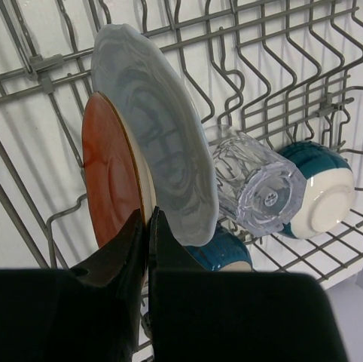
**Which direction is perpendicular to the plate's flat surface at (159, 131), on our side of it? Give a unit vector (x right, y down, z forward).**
(-0.79, 0.41, -0.46)

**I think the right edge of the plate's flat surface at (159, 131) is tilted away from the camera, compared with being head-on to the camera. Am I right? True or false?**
False

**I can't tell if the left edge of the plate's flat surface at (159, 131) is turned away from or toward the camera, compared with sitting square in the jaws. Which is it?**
Away from the camera

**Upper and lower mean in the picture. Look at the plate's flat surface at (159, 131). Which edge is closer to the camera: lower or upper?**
The upper edge

